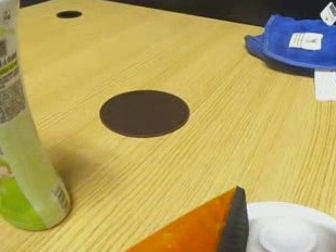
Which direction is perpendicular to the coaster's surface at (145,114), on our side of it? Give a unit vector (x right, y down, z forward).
(-0.04, -0.81, -0.59)

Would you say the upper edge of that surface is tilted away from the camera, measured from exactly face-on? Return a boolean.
true

